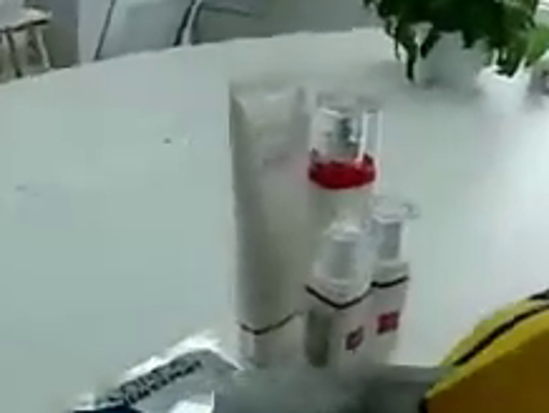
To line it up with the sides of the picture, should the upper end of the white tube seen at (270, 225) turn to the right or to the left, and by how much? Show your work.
Ends: upper (272, 86); lower (272, 364)
Result: 0 degrees

